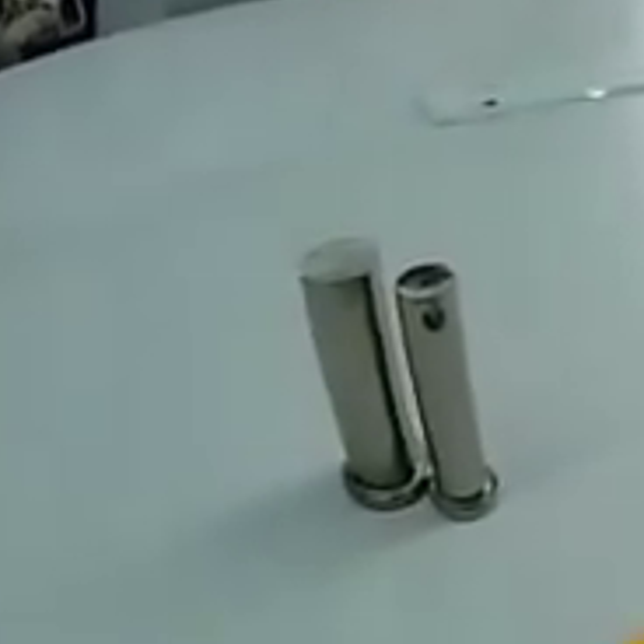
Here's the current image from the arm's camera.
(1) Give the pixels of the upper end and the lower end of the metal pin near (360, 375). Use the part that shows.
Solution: (335, 240) and (394, 508)
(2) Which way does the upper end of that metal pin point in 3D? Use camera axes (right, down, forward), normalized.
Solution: [-0.18, -0.84, -0.51]
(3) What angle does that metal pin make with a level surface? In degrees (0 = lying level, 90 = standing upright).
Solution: 88°
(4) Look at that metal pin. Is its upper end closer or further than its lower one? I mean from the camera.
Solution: Closer
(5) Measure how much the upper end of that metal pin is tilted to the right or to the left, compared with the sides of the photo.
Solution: 12° to the left
